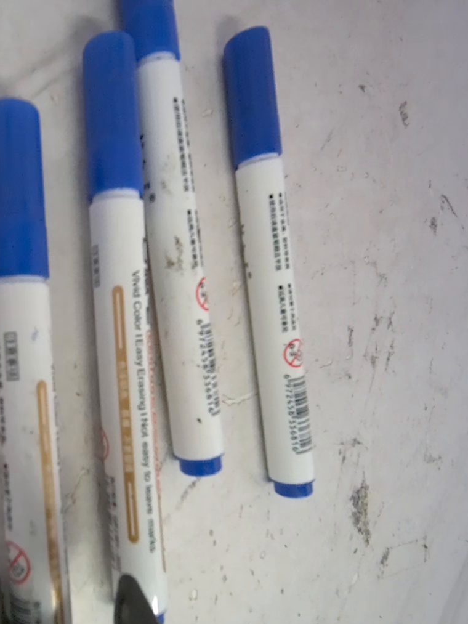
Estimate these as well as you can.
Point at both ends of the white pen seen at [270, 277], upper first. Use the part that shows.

[245, 30] and [293, 497]

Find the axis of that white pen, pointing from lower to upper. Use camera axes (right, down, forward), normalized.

(-0.13, -0.99, -0.06)

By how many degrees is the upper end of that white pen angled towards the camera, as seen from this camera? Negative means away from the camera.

0

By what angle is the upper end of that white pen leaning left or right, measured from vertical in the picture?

Left by 6 degrees

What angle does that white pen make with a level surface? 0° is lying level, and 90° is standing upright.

0 degrees

